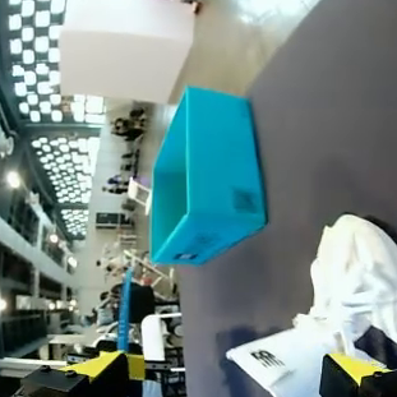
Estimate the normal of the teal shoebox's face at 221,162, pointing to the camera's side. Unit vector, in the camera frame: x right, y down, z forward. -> [0.32, -0.42, -0.85]
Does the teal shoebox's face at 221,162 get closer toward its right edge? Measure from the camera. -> No.
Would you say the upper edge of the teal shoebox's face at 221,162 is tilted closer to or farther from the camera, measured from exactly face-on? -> Farther from the camera.
